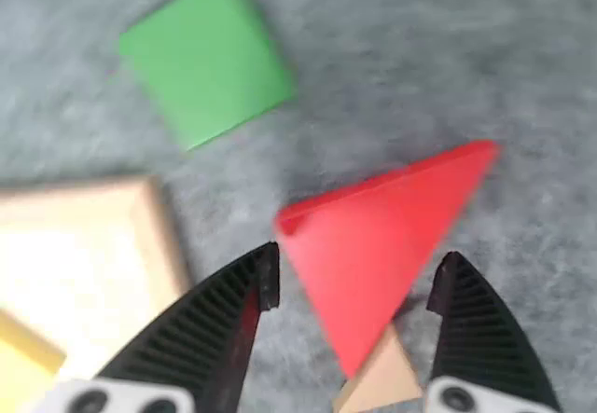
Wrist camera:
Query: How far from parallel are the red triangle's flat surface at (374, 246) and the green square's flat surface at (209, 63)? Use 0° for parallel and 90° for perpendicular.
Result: 1 deg
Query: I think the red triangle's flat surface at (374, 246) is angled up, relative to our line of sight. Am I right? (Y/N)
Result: N
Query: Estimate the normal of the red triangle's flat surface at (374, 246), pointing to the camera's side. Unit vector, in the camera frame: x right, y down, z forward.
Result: (-0.06, 0.41, -0.91)
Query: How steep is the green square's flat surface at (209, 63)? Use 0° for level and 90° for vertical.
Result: 0 deg
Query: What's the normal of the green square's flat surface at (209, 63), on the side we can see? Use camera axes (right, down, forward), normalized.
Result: (-0.04, 0.40, -0.92)
